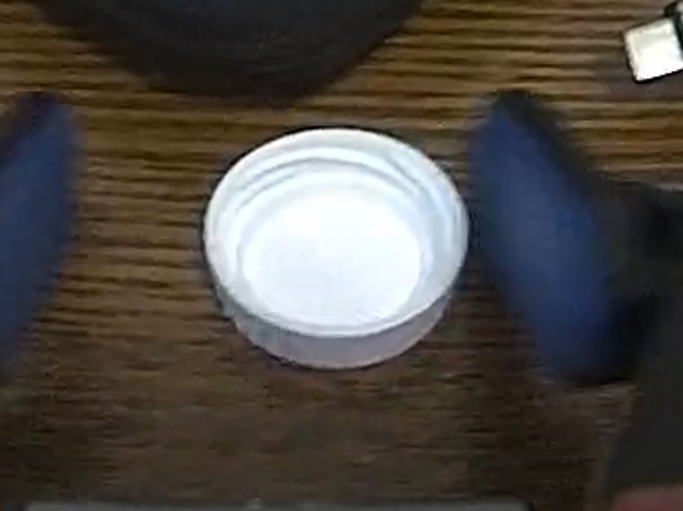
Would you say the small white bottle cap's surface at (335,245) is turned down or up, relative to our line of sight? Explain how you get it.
Normal (right, down, forward): x=0.05, y=-0.45, z=-0.89
Result: up

